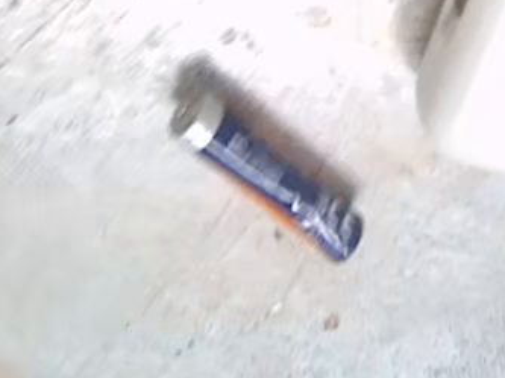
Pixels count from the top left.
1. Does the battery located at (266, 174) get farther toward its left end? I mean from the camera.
Nope
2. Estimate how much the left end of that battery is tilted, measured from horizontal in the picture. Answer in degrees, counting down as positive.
-39
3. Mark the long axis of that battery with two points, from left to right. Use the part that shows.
(179, 104) and (357, 247)
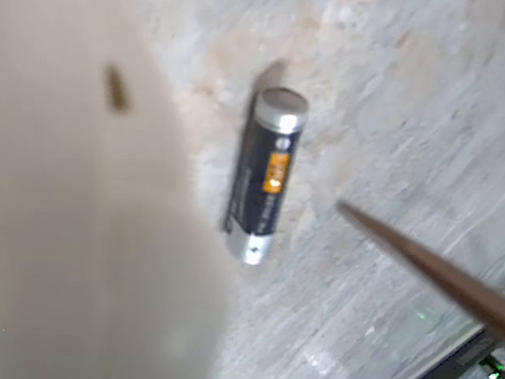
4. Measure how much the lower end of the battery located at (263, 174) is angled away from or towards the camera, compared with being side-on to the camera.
39 deg away from the camera
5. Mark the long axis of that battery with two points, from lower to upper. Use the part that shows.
(245, 263) and (280, 87)
